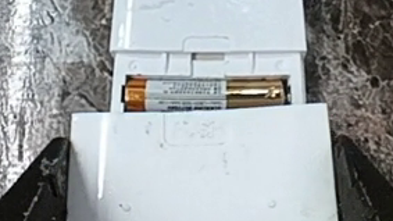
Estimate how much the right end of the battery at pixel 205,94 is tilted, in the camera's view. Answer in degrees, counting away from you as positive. 0
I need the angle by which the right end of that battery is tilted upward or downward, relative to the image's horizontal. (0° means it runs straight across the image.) Upward by 1 degree.
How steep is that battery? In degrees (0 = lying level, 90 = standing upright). 1 degree.
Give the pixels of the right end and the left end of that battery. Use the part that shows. 287,90 and 122,94
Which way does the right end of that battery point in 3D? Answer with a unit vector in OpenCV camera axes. x=1.00, y=-0.02, z=-0.01
